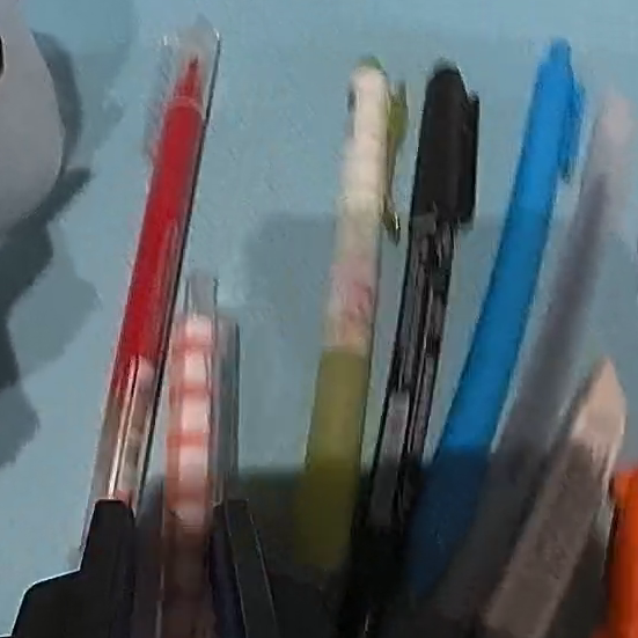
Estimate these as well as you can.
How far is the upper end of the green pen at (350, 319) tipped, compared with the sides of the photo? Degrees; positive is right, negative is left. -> 6
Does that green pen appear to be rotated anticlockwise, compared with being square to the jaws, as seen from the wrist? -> no
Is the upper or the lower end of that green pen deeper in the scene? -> upper
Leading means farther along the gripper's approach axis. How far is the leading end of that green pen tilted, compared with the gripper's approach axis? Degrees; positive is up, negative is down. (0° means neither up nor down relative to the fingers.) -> 54
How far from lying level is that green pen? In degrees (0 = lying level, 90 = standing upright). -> 0 deg
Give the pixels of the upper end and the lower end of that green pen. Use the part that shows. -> (371, 62) and (314, 574)
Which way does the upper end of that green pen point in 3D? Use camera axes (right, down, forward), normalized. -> x=0.12, y=-0.91, z=0.40
